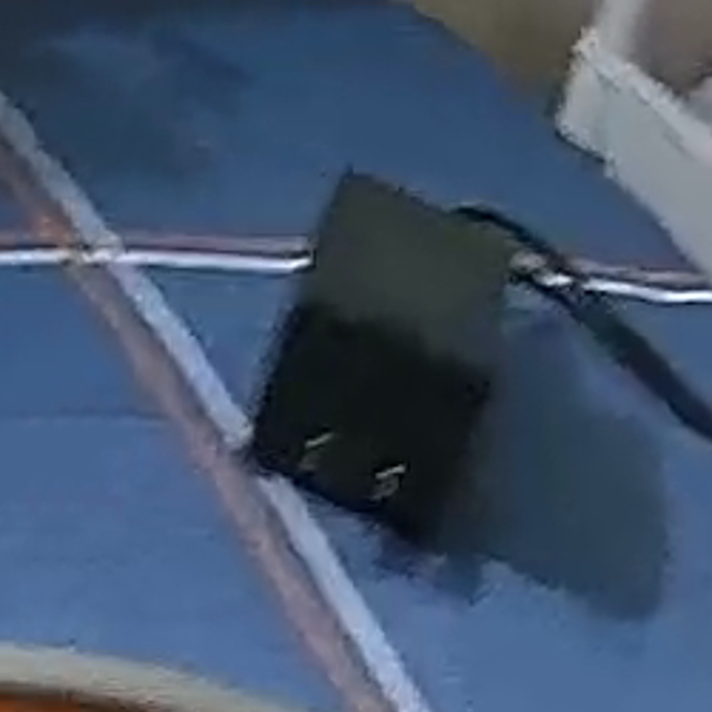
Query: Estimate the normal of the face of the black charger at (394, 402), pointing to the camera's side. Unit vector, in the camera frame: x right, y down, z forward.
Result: [-0.10, 0.43, -0.90]
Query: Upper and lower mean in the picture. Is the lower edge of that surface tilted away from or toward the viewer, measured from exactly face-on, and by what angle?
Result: 27 degrees away from the viewer
